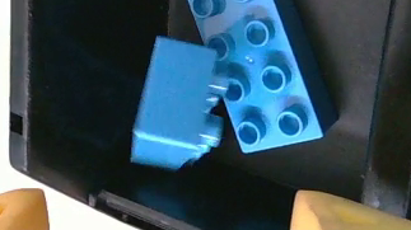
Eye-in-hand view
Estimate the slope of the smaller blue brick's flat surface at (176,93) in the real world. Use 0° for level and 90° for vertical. 34 deg.
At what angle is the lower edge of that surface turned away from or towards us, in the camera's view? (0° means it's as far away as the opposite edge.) Away by 6 deg.
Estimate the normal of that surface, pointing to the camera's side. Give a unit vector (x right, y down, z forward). [0.04, 0.15, -0.99]
